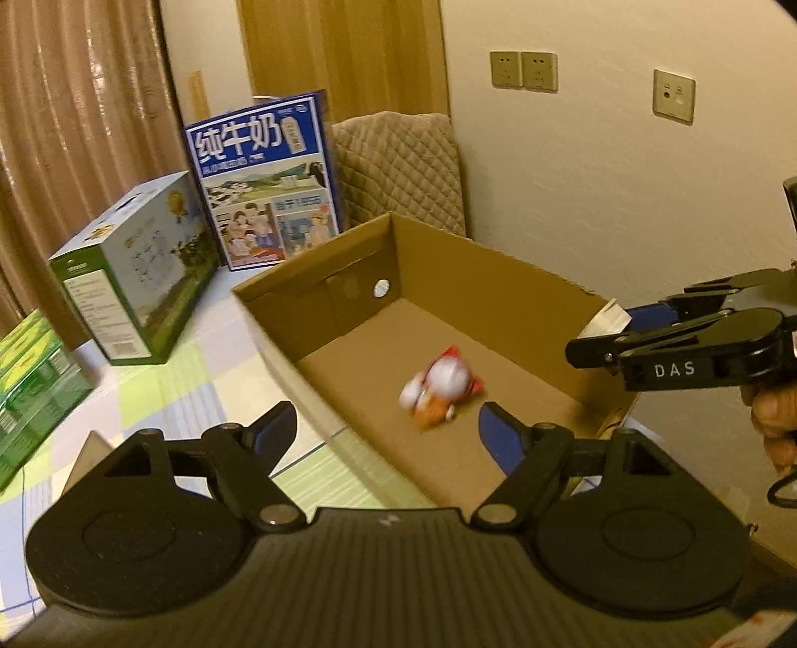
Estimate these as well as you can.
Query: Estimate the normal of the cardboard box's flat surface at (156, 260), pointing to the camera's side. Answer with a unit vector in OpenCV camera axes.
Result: x=0.99, y=-0.10, z=-0.03
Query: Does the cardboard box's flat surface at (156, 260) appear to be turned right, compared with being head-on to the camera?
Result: yes
